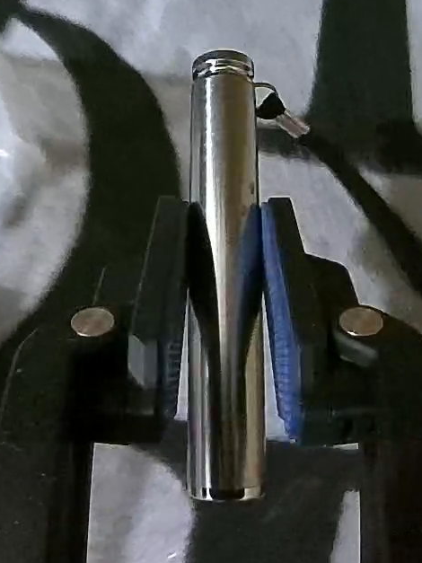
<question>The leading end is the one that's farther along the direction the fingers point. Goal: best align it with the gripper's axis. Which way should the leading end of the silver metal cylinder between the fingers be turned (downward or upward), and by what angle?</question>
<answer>turn it down by 45 deg</answer>
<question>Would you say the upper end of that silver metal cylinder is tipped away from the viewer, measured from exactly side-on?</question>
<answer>yes</answer>
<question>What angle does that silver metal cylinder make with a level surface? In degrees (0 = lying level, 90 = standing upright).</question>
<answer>10 deg</answer>
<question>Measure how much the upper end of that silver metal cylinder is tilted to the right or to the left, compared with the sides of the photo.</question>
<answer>left by 1 deg</answer>
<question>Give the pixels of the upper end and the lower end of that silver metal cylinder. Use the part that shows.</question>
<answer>(224, 50) and (229, 500)</answer>
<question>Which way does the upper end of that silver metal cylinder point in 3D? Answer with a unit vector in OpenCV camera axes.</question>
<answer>[0.00, -0.99, 0.16]</answer>
